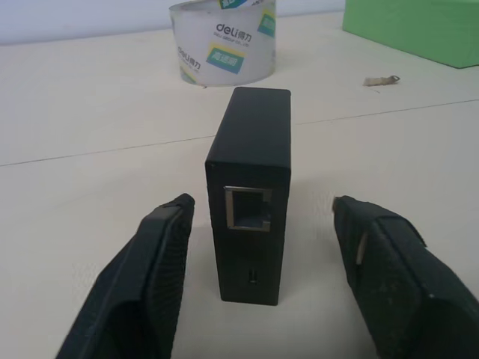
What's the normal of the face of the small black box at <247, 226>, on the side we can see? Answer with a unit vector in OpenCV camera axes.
[-0.13, 0.50, -0.86]
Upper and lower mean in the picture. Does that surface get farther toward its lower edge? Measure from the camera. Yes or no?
Yes.
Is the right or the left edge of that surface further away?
Left.
